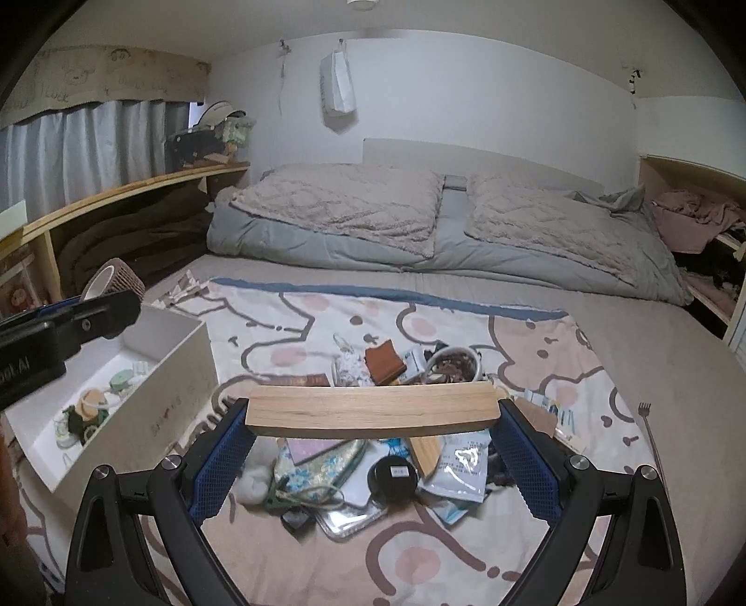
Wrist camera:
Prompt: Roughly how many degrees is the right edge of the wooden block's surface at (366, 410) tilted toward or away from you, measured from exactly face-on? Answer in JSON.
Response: {"direction": "away", "degrees": 1}

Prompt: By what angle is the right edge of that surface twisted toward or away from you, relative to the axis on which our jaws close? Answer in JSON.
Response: {"direction": "away", "degrees": 2}

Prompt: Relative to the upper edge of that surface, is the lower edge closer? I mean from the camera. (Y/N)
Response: Y

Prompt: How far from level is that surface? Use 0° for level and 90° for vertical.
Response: 20°

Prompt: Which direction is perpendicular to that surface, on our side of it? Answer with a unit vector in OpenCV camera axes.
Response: (0.03, -0.69, -0.72)

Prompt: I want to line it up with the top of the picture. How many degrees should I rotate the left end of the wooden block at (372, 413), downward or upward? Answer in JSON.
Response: {"turn": "up", "degrees": 1}

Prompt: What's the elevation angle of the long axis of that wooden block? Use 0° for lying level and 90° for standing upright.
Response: 1°

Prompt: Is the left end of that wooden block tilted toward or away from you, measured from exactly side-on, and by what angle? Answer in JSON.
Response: {"direction": "toward", "degrees": 3}

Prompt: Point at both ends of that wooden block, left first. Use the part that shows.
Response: (246, 410) and (498, 404)

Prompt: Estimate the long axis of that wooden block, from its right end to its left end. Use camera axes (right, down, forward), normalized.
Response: (-1.00, 0.01, -0.05)

